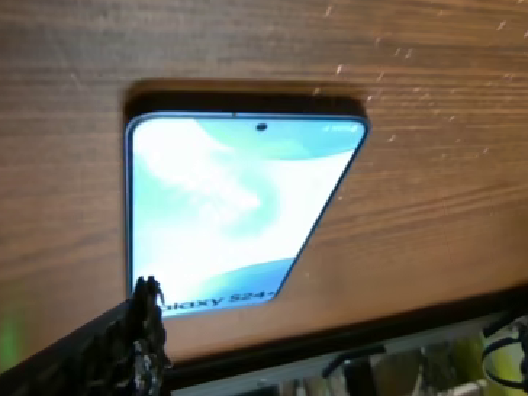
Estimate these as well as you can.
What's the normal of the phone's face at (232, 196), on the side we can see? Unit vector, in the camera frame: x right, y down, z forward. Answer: (0.17, 0.83, -0.53)
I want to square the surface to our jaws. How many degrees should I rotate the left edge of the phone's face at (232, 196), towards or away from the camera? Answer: turn it 16 degrees away from the camera
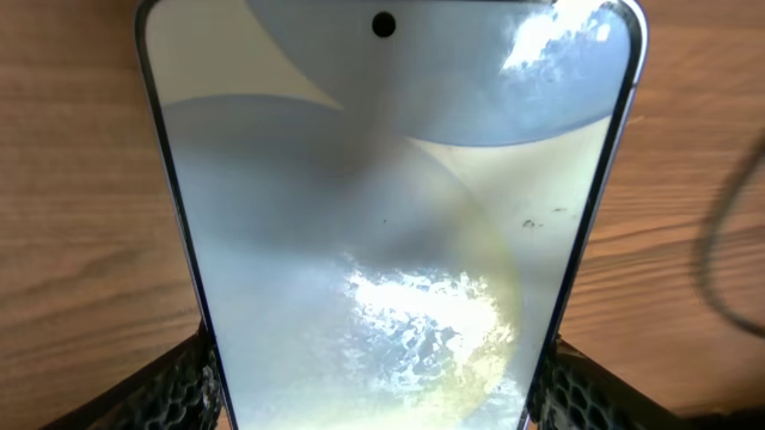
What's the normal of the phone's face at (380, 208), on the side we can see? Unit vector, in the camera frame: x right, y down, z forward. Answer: (-0.08, 0.42, -0.90)
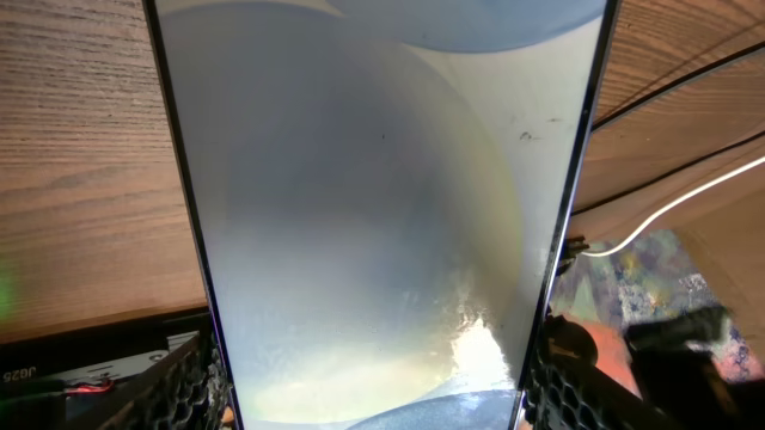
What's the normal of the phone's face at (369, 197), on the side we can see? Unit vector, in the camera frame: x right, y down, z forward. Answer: (0.03, 0.45, -0.89)
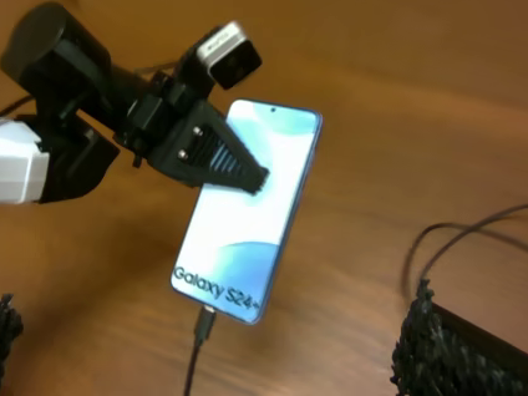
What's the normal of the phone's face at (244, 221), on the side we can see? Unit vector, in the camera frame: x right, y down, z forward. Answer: (-0.34, -0.20, -0.92)
